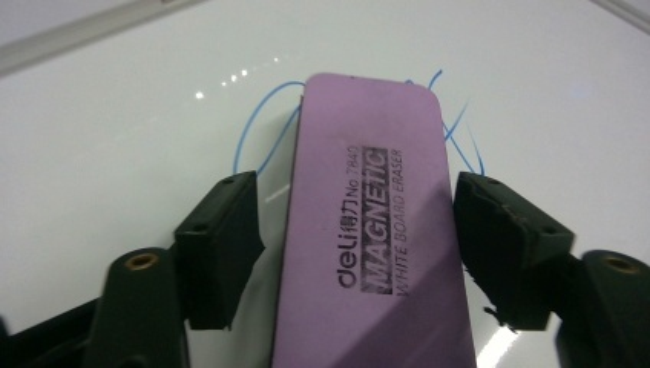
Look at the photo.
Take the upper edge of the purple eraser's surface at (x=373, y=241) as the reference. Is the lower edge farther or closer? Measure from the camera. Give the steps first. Normal (right, down, forward): (0.10, -0.47, -0.88)
Result: Closer.
